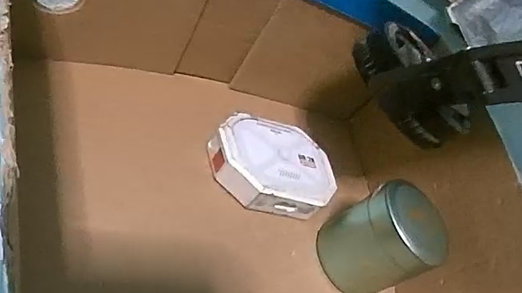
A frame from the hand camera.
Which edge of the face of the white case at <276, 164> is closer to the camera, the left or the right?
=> left
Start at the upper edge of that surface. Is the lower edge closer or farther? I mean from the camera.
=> closer
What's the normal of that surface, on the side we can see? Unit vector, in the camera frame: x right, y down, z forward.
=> x=0.48, y=-0.56, z=-0.68
